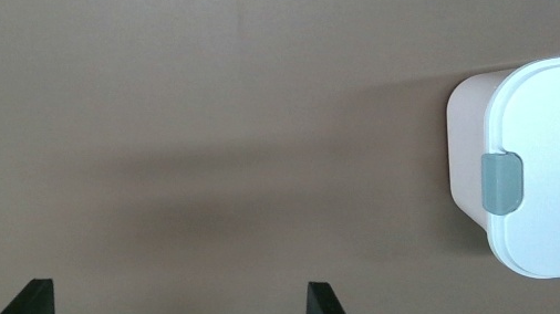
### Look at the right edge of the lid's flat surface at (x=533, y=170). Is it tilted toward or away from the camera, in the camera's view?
Away.

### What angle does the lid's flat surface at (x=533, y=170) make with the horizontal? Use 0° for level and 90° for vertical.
2 degrees.

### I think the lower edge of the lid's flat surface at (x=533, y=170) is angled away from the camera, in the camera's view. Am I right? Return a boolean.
True

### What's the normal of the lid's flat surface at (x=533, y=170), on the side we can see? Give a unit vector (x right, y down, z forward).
[0.16, 0.24, -0.96]

